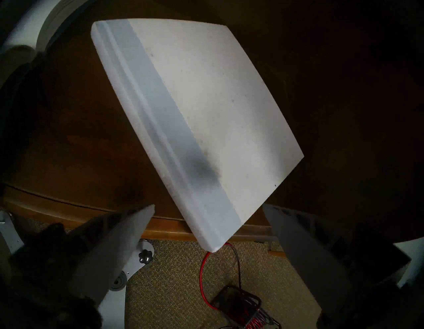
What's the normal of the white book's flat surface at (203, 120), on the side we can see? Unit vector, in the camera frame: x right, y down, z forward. x=0.52, y=-0.24, z=-0.82
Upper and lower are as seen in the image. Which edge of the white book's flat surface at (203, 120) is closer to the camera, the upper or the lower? The lower edge
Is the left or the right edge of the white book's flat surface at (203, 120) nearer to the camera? The left edge
